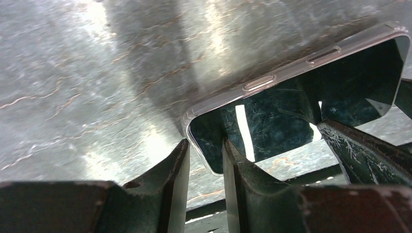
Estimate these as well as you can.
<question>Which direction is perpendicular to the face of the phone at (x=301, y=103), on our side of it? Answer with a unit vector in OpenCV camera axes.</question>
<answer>[0.15, 0.59, -0.79]</answer>
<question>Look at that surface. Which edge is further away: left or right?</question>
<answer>right</answer>
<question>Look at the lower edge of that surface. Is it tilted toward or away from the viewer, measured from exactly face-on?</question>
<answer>away</answer>
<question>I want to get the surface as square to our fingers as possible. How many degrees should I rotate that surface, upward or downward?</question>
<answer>turn it 13 degrees down</answer>
